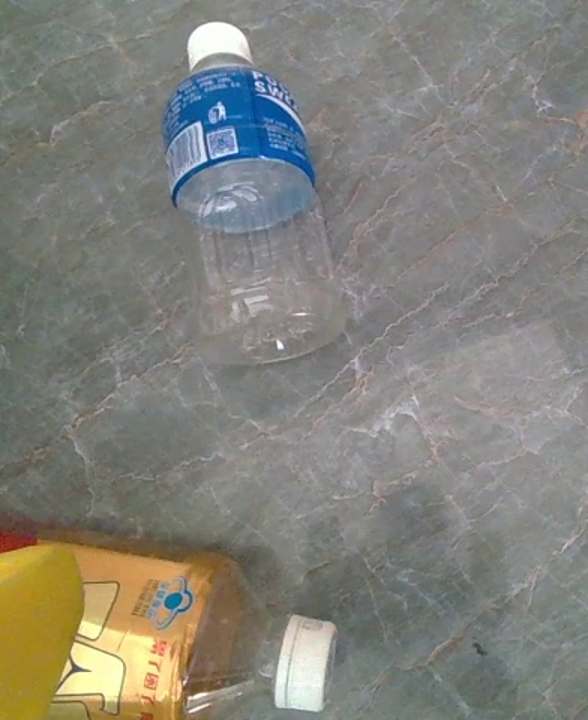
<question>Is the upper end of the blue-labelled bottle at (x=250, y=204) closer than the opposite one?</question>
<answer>No.</answer>
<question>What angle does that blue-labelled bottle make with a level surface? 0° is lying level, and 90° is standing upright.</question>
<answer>3°.</answer>
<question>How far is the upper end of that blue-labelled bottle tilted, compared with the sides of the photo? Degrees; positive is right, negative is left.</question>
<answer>-12</answer>
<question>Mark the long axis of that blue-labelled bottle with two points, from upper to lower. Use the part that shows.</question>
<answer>(x=211, y=23) and (x=284, y=360)</answer>
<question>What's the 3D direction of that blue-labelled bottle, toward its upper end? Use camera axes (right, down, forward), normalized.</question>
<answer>(-0.21, -0.95, 0.24)</answer>
